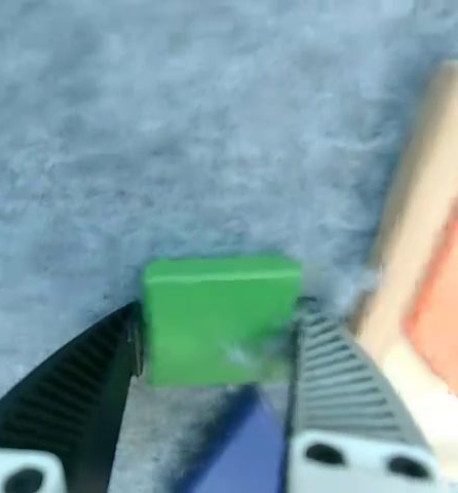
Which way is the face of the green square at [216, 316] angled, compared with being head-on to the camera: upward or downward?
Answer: down
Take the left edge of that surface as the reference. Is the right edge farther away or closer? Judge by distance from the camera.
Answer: farther away
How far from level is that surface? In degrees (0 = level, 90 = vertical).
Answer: 4 degrees
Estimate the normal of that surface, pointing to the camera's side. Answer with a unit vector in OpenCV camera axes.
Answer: (0.15, 0.54, -0.83)
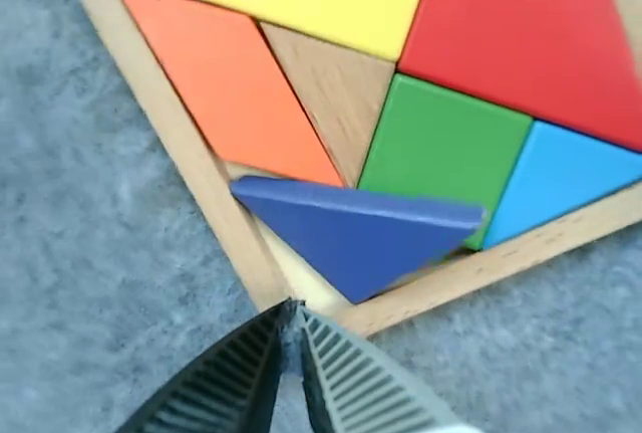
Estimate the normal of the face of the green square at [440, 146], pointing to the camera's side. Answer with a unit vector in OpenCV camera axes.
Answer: (-0.11, 0.20, -0.97)
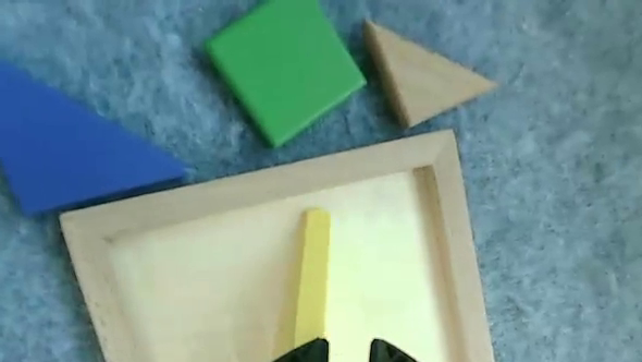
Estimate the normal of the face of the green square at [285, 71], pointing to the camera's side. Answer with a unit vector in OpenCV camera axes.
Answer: (0.15, 0.00, -0.99)
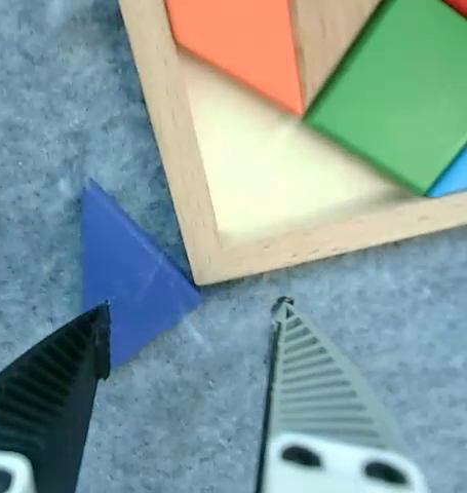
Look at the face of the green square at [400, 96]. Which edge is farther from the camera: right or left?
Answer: right
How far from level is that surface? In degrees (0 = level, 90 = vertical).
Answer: 1 degree
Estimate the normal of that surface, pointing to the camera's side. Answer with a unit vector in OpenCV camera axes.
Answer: (0.14, 0.37, -0.92)
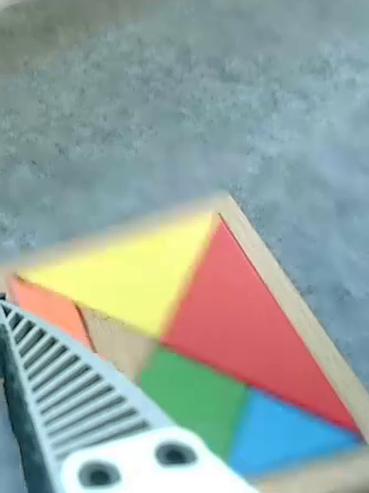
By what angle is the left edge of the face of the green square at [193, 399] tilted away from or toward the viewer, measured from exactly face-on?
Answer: toward by 1 degree
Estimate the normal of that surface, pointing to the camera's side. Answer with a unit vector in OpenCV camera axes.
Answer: (-0.01, -0.61, -0.79)
